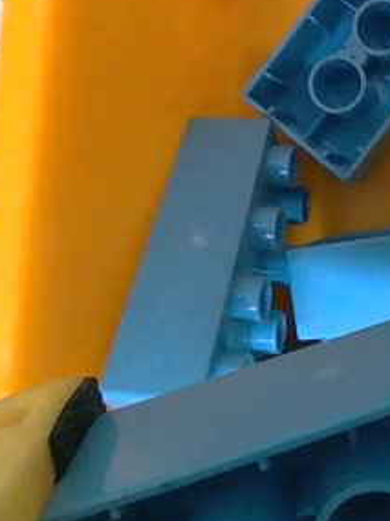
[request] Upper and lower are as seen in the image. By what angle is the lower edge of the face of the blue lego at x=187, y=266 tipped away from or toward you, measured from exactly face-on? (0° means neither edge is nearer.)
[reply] 27° toward me
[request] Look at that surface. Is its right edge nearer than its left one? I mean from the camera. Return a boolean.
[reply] true
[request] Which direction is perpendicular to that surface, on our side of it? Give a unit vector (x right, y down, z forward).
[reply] x=-0.34, y=-0.43, z=-0.84
